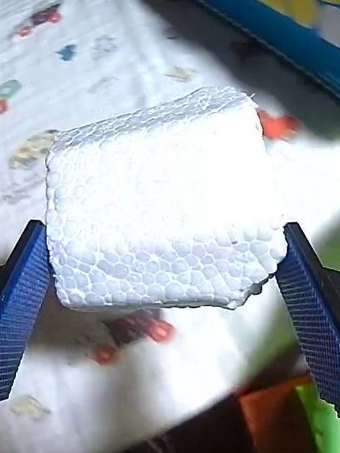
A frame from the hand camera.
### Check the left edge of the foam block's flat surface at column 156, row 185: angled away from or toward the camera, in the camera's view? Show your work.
Normal (right, down, forward): [-0.22, -0.27, -0.94]
Result: away from the camera

